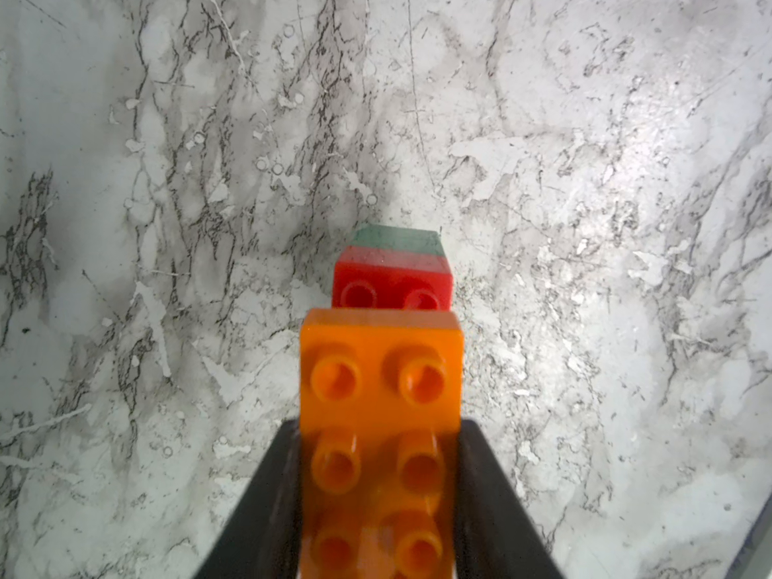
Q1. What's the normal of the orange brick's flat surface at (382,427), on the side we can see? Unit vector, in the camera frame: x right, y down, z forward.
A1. x=0.00, y=0.22, z=-0.97

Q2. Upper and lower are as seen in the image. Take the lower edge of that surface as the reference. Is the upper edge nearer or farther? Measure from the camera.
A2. Nearer.

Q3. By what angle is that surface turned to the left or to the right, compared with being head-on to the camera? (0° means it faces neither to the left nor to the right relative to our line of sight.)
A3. To the left by 1°.

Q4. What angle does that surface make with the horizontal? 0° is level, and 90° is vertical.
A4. 7°.

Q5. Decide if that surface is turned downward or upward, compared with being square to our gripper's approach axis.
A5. Upward.

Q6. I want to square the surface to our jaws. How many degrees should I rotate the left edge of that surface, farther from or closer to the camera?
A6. Turn it closer to the camera by 2°.

